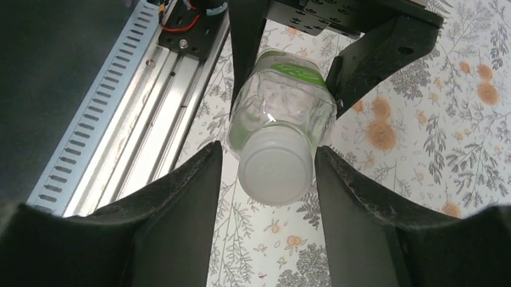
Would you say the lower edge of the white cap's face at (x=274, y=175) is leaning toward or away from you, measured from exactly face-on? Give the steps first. Normal (right, down, forward): x=-0.08, y=0.36, z=-0.93
Result: Away
